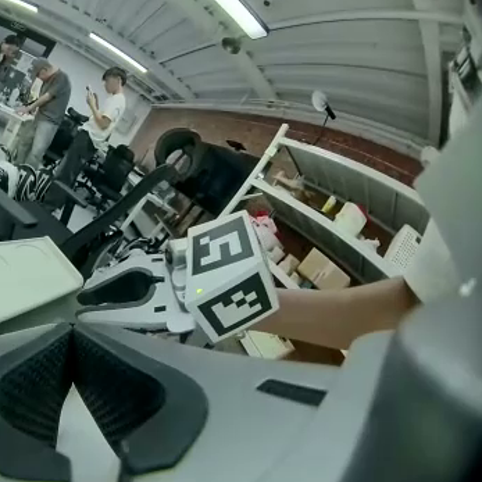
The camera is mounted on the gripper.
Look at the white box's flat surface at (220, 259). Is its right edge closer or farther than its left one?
closer
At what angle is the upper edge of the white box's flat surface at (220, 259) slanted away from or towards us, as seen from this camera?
45° away
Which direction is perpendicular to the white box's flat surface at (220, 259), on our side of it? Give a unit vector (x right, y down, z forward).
(-0.22, -0.73, -0.65)
